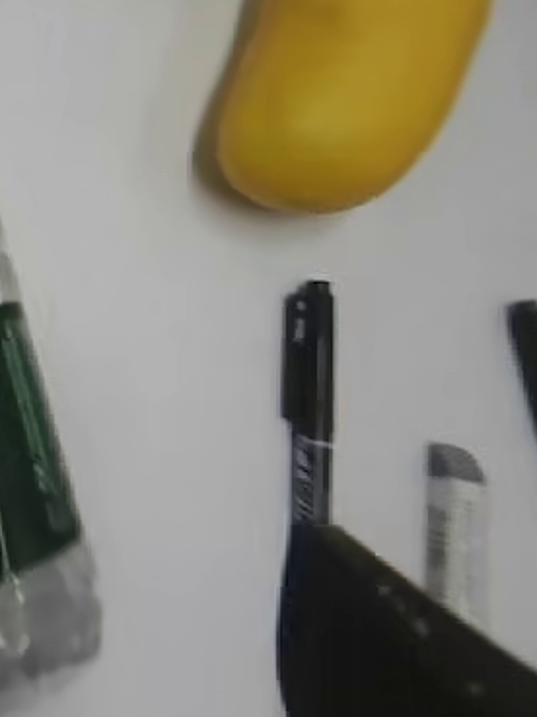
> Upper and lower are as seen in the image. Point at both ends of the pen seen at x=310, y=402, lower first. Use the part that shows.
x=313, y=526 and x=308, y=280
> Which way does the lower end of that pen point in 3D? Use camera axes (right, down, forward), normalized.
(0.01, 1.00, -0.08)
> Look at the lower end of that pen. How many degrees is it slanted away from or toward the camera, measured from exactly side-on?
Toward by 2°.
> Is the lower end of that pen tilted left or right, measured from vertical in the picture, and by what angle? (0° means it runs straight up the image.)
Right by 1°.
